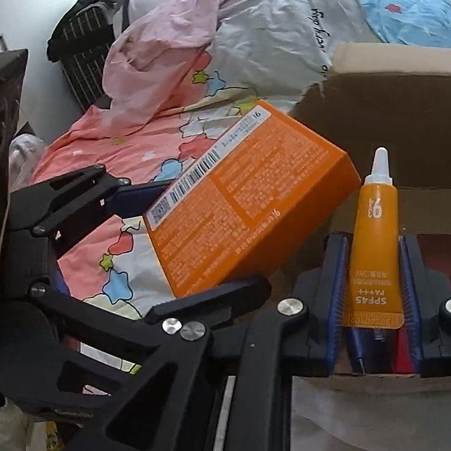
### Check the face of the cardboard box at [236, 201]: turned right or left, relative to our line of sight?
left

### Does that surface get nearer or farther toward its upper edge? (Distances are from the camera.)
farther

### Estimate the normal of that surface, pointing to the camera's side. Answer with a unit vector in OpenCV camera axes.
(-0.57, -0.43, -0.70)

